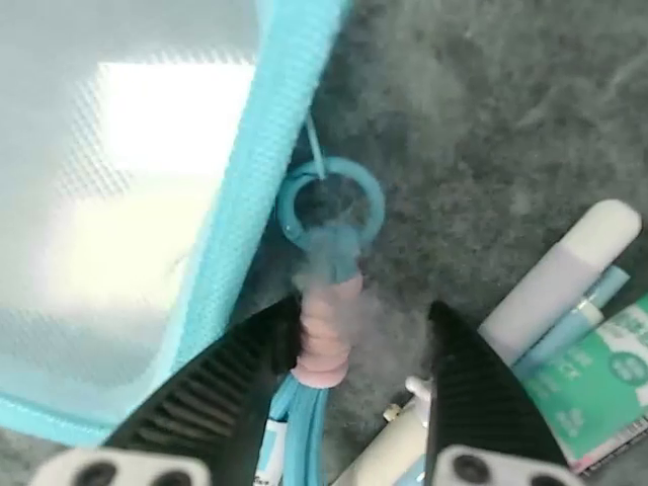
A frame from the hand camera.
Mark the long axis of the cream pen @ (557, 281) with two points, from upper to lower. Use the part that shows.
(628, 205) and (493, 351)
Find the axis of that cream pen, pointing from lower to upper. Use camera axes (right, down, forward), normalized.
x=0.57, y=-0.78, z=-0.27
